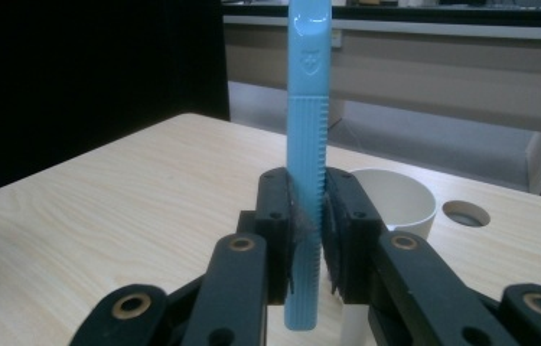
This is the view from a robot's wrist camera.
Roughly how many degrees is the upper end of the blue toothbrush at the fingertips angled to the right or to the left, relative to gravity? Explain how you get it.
Ends: upper (310,0); lower (306,330)
Axis, lower to upper (right, down, forward): x=-0.02, y=-0.97, z=-0.24
Up: x=-0.02, y=-0.85, z=-0.53
Result: 2 degrees left
